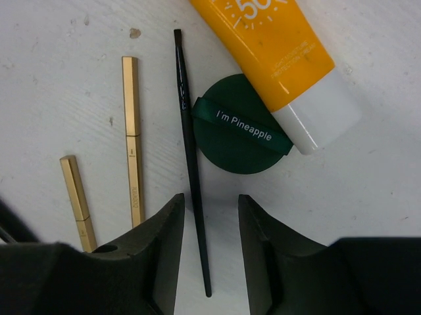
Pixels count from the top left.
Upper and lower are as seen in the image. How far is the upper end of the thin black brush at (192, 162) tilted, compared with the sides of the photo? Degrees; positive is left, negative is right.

7

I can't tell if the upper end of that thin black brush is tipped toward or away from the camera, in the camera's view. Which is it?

toward

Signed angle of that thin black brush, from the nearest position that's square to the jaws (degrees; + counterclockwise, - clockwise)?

5

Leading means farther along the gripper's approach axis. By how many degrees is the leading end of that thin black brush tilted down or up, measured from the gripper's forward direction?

up by 61 degrees

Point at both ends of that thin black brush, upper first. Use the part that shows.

(176, 29) and (208, 297)

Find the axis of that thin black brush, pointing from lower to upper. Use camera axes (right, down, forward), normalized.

(-0.09, -0.94, -0.32)

